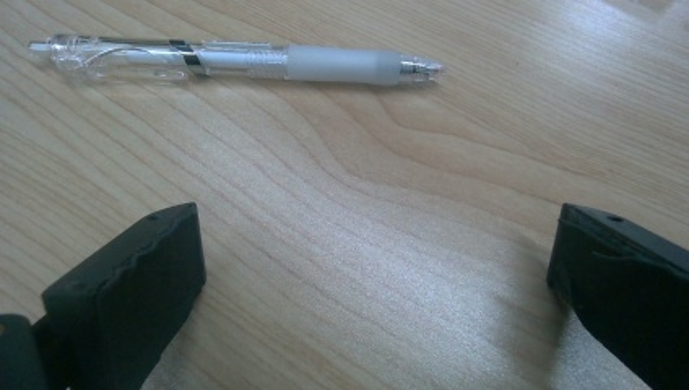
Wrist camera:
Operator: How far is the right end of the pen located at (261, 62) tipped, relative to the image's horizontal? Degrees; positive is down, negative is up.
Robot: 2
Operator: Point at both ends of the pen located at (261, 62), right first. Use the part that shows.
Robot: (442, 70) and (31, 53)
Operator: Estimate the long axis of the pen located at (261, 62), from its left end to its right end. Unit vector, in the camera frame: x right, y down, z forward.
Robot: x=1.00, y=0.06, z=-0.05
